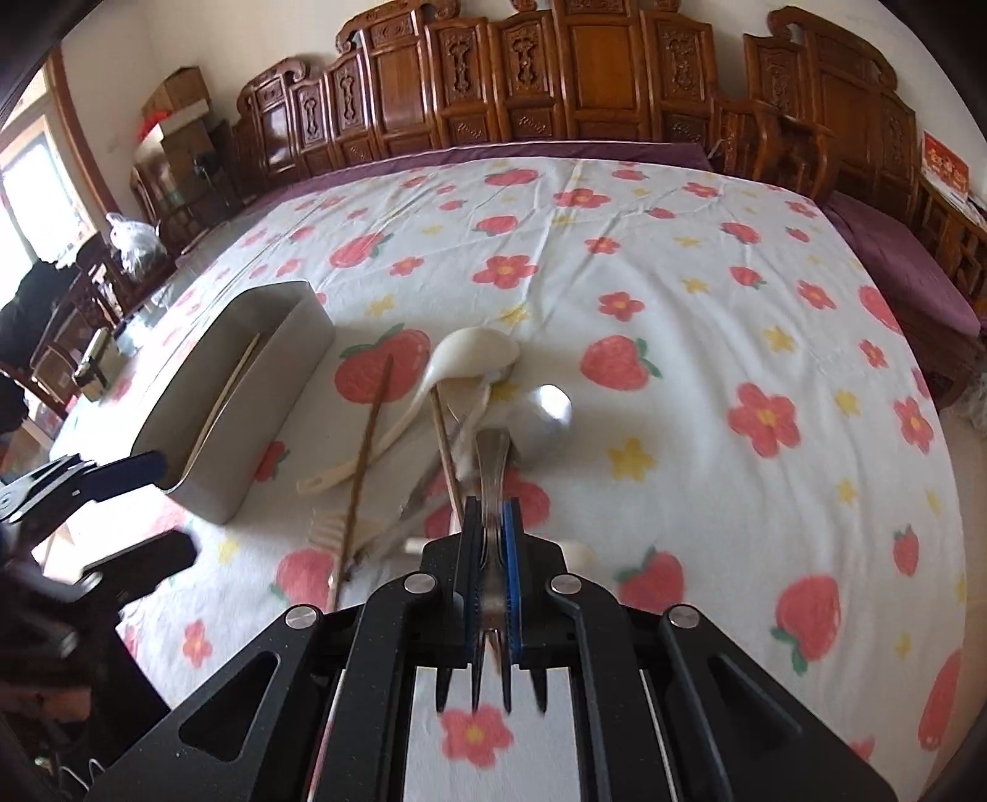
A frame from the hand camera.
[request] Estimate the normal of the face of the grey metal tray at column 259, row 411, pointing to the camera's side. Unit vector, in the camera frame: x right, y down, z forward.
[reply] x=0.96, y=0.11, z=-0.27
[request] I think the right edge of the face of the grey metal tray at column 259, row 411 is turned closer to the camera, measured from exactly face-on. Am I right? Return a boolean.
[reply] False
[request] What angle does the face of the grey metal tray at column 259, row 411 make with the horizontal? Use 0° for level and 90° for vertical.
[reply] 89 deg.
